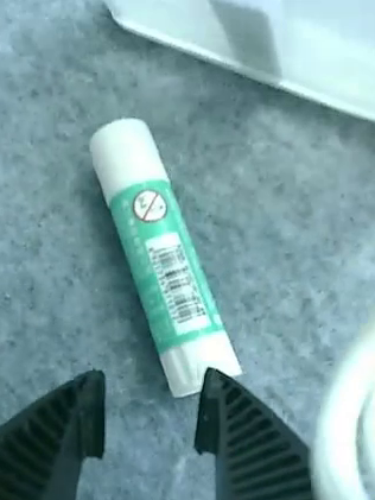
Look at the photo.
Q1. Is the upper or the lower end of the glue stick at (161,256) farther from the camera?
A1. The upper end.

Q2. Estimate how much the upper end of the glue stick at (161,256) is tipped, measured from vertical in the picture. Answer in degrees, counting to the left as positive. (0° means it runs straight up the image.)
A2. 20

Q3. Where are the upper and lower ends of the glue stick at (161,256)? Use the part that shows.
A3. (113,122) and (208,388)

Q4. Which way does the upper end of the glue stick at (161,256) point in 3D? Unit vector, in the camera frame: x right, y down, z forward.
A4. x=-0.34, y=-0.91, z=0.26

